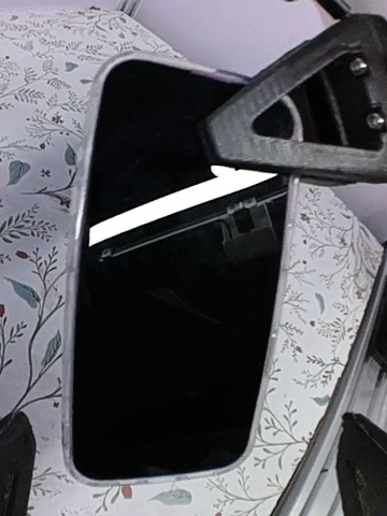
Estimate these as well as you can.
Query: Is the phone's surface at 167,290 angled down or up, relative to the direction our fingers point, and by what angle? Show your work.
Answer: Normal (right, down, forward): [0.33, 0.11, -0.94]
Fingers: [-0.02, -0.44, 0.90]
Result: 20 degrees up
